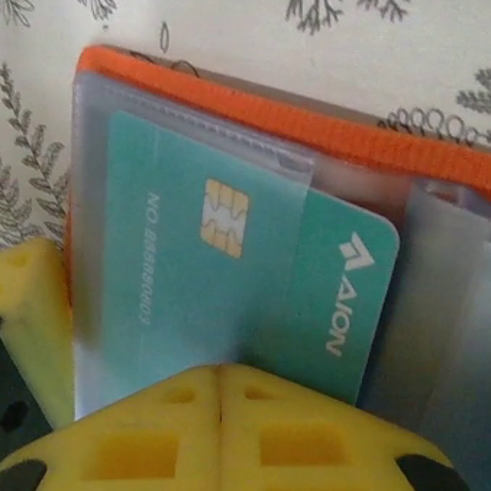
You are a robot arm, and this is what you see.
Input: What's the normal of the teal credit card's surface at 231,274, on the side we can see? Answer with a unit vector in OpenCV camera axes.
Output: [-0.60, 0.31, -0.74]
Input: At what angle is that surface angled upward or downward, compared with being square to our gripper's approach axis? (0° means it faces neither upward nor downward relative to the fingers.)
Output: 9 deg up.
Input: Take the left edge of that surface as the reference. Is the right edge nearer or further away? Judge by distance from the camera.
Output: Nearer.
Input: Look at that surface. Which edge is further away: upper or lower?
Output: Lower.
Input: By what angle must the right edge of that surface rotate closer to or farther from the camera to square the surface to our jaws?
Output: Turn it 40 deg farther from the camera.
